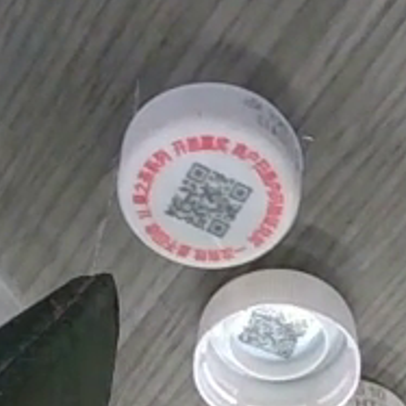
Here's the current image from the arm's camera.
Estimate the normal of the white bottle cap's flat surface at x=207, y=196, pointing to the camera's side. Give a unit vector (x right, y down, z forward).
(-0.06, 0.54, -0.84)

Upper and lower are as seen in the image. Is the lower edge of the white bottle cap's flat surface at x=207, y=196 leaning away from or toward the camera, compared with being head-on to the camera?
Away

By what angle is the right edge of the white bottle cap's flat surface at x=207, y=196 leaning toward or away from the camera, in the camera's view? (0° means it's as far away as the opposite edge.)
Toward by 4°

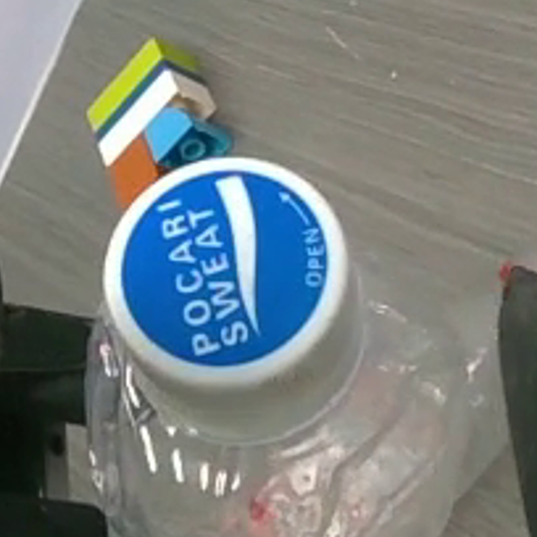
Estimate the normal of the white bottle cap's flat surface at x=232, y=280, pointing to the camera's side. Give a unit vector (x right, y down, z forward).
(-0.09, -0.20, -0.97)

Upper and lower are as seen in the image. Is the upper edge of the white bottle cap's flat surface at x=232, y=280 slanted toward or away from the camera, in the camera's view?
Away

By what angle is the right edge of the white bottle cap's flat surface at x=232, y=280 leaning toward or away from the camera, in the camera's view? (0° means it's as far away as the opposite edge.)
Toward by 7°

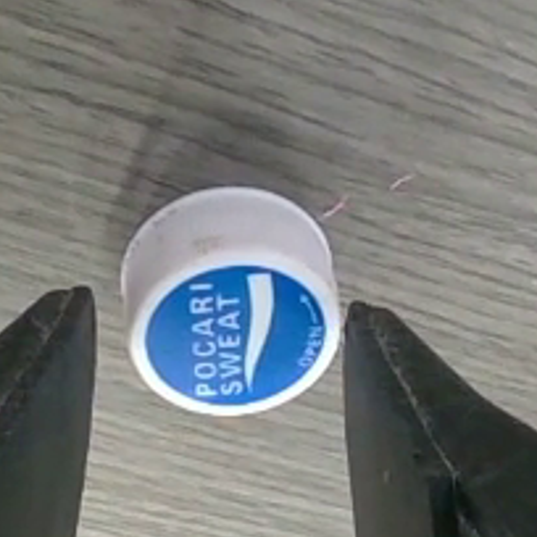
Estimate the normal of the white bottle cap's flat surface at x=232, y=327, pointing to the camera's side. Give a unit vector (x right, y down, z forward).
(0.14, 0.50, -0.86)

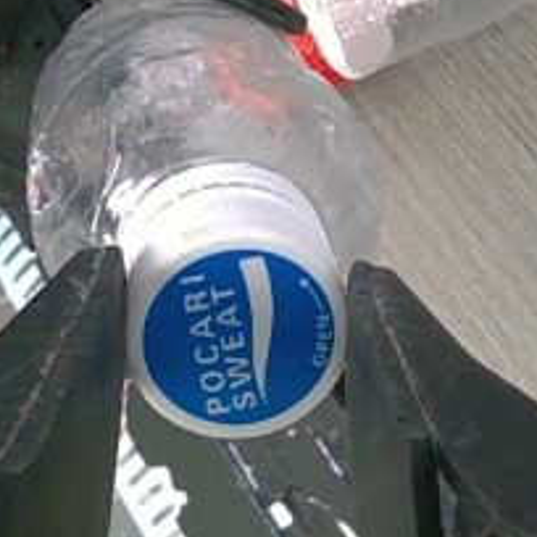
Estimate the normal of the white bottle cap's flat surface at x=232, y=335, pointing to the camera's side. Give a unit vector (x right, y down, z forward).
(0.04, 0.28, -0.96)

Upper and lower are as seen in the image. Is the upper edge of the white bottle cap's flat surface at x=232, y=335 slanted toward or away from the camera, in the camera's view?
Toward

